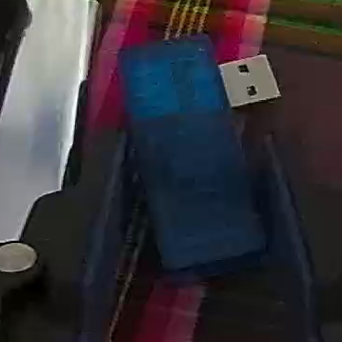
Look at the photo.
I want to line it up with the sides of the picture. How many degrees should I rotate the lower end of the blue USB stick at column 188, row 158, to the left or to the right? turn it left by 13°
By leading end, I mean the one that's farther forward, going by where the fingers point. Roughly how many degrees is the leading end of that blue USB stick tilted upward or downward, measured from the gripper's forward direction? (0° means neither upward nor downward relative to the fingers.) up by 39°
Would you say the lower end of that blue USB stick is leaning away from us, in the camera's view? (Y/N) N
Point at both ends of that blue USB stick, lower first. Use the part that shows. column 216, row 274 and column 161, row 40
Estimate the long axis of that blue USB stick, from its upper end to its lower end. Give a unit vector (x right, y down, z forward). [0.20, 0.92, -0.33]
